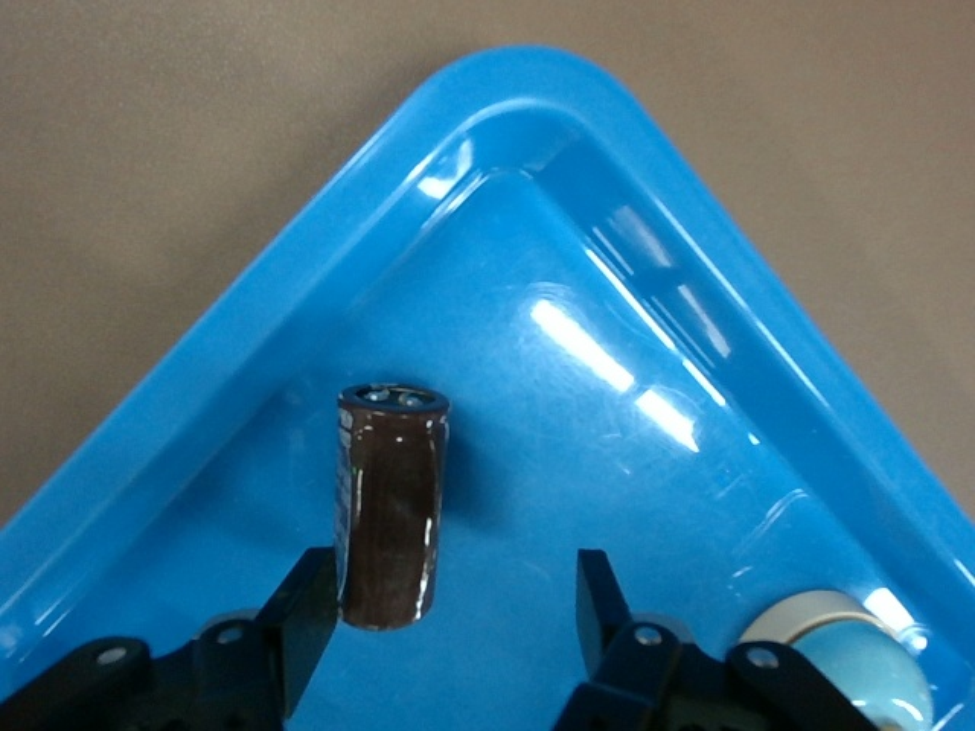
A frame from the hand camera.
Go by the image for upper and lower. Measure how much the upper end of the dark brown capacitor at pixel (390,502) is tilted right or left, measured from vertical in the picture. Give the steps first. Ends: upper (393,385); lower (387,628)
Result: 1° right
